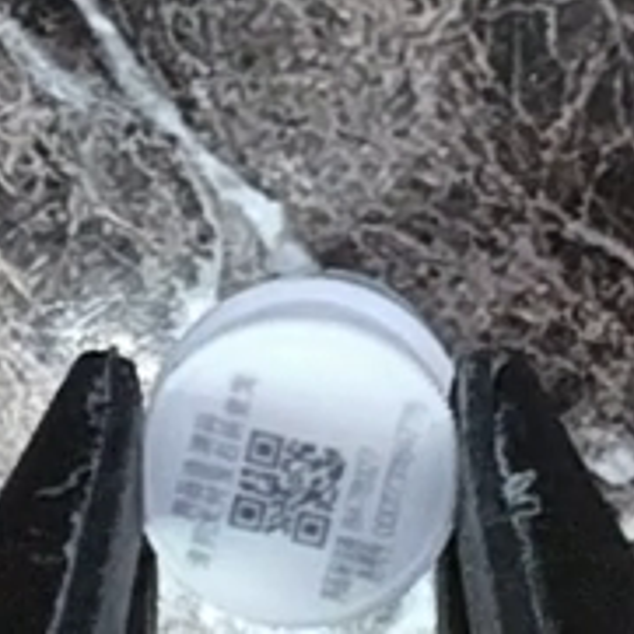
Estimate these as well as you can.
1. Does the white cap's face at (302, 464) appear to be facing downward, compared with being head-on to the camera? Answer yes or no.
Yes.
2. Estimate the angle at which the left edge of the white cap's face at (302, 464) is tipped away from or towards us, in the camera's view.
8 deg away from us.
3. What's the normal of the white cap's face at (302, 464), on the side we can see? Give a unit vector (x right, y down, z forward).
(-0.12, 0.11, -0.99)
